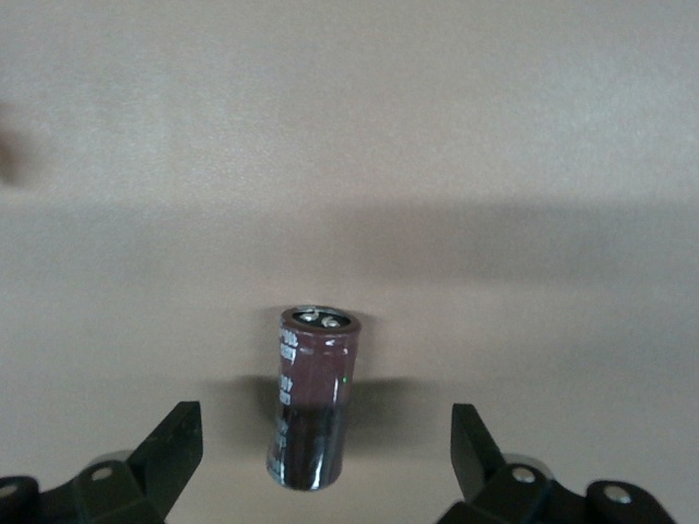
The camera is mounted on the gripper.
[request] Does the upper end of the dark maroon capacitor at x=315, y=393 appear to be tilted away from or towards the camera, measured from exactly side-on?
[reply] Towards the camera.
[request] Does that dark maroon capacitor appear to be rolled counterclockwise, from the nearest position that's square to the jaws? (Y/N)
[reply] N
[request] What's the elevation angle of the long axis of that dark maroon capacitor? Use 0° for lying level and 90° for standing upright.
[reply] 1°.
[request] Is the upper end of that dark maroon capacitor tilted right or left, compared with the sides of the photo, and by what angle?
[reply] Right by 7°.
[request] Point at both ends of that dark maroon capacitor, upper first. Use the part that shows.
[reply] x=326, y=307 and x=302, y=489
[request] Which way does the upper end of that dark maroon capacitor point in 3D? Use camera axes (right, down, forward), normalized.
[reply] (0.13, -0.98, -0.16)
